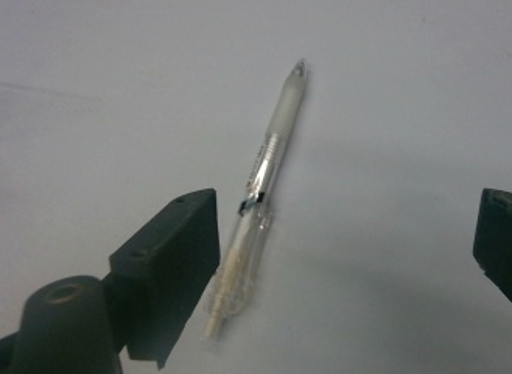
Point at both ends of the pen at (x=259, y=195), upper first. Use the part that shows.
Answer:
(x=300, y=59) and (x=216, y=339)
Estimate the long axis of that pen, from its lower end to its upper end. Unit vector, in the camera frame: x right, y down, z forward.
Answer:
[0.28, -0.92, 0.28]
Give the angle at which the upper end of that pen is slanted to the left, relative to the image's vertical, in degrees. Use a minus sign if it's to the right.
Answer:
-17
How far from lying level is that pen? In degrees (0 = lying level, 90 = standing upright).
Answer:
4°
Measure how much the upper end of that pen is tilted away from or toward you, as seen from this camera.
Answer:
18° away from me
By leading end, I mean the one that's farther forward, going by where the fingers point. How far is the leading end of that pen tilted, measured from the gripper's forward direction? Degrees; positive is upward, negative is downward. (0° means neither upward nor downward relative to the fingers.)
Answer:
53
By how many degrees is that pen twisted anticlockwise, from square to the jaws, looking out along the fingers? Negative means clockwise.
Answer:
-16
